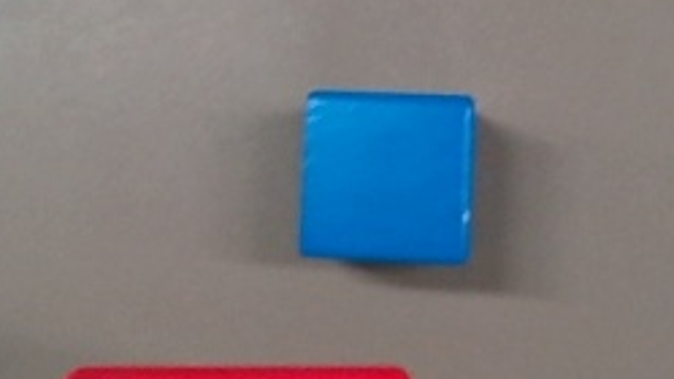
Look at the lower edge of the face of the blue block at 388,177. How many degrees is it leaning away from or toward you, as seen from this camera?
2° toward
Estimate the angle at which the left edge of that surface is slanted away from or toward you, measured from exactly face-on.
5° away
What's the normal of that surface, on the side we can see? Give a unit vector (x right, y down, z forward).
(-0.13, -0.02, -0.99)
